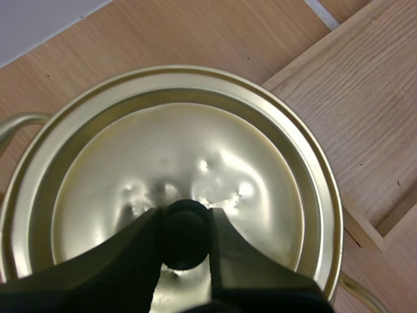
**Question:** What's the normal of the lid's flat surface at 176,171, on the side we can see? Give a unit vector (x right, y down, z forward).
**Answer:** (0.07, -0.05, -1.00)

